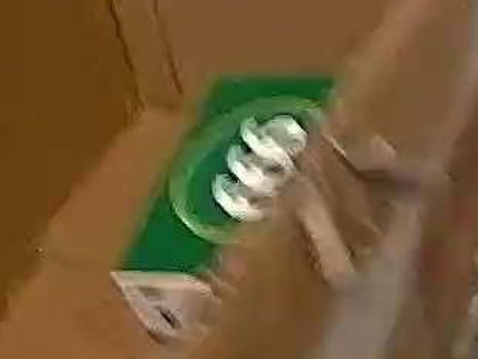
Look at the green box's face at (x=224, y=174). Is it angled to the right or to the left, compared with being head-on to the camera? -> To the left
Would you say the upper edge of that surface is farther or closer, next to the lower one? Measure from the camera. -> Farther
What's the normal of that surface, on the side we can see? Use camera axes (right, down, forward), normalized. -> x=-0.35, y=-0.70, z=-0.63
